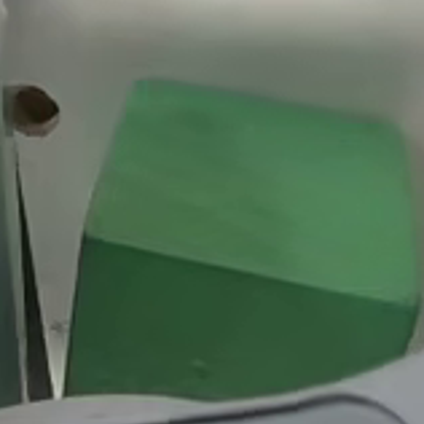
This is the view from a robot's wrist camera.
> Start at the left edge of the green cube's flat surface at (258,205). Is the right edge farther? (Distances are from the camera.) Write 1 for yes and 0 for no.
1
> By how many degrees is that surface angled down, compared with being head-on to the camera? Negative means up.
-54
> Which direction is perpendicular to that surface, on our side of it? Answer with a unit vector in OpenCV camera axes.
x=0.18, y=-0.78, z=-0.59
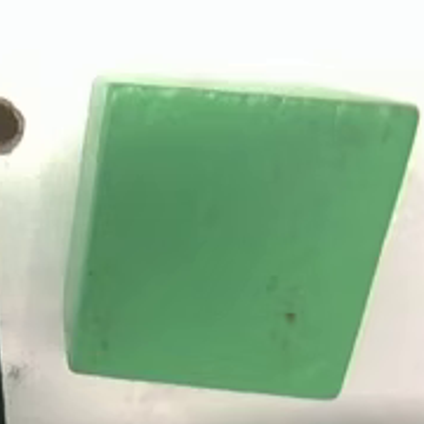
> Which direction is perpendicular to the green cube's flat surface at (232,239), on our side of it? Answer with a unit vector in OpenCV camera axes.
x=0.17, y=0.17, z=-0.97
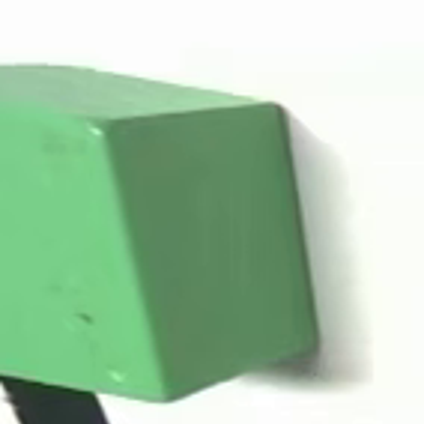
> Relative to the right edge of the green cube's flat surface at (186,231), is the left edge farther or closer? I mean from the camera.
closer
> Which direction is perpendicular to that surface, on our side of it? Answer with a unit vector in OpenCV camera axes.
x=0.79, y=0.02, z=-0.61
